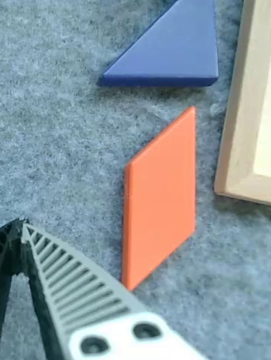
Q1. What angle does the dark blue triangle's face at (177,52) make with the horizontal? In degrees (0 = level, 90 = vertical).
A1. 2 deg

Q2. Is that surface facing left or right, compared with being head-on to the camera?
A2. Right

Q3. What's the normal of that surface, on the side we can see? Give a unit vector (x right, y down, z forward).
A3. [0.29, -0.06, -0.95]

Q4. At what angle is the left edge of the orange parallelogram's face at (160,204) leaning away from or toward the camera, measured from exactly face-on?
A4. Toward by 21 deg

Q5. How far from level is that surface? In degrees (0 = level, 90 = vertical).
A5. 2 deg

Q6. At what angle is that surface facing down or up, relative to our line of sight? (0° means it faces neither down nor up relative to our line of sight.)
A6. 0 deg

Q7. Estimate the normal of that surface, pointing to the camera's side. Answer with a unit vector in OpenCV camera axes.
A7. [0.30, -0.07, -0.95]

